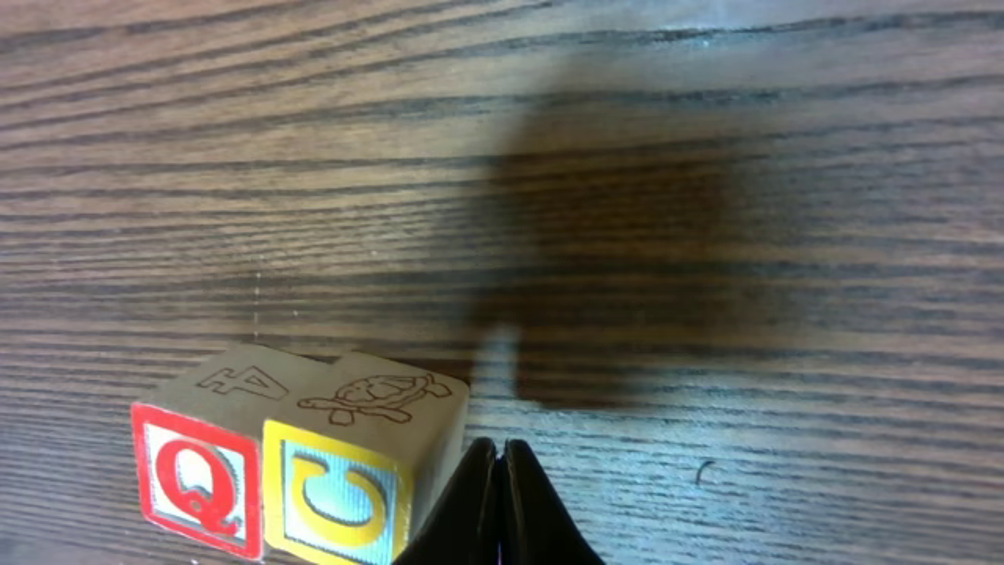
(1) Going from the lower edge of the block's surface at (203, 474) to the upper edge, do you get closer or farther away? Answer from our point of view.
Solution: Closer.
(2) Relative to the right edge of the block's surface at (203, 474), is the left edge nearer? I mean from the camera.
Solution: Nope.
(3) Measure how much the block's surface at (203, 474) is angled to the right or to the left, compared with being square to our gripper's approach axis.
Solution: 16 degrees left.
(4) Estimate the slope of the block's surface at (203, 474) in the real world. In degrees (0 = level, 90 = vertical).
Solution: 1 degree.
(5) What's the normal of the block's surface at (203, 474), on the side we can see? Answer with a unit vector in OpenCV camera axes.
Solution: x=-0.27, y=0.26, z=-0.93
